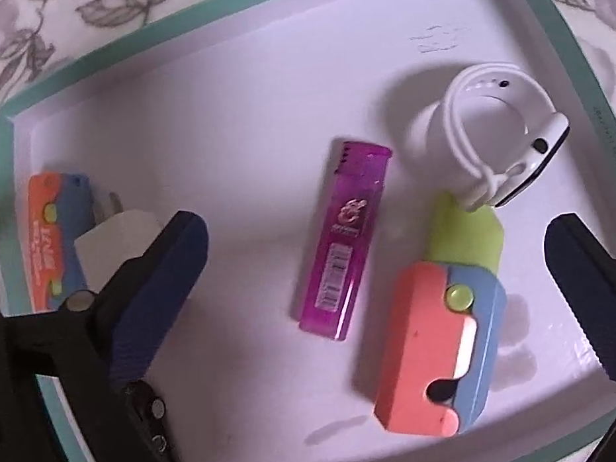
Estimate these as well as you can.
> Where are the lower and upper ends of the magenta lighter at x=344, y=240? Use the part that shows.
x=321, y=338 and x=367, y=142
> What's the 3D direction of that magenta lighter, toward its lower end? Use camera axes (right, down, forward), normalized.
x=-0.24, y=0.97, z=0.03
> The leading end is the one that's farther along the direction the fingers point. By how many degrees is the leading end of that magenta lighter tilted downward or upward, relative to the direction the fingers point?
56° upward
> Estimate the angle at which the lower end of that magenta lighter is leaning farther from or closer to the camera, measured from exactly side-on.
2° farther from the camera
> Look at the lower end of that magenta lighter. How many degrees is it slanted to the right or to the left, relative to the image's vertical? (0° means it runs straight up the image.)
13° to the left
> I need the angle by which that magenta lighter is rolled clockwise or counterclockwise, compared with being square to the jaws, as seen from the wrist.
15° clockwise
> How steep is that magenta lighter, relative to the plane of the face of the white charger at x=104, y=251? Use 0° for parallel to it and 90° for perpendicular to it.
0°
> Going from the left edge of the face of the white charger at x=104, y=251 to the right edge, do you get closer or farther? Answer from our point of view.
closer
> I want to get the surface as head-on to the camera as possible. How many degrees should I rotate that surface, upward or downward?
0°
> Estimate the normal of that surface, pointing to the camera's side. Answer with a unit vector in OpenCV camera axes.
x=-0.20, y=-0.02, z=-0.98
